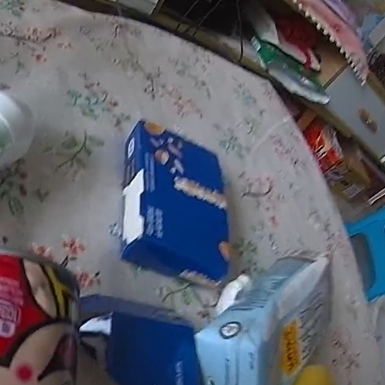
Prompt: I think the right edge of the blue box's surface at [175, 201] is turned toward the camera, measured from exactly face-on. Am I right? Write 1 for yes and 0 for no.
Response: 0

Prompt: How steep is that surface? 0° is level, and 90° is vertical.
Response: 3°

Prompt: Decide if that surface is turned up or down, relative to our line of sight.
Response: Up

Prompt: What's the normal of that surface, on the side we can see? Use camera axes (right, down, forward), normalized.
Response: [0.56, -0.55, -0.62]

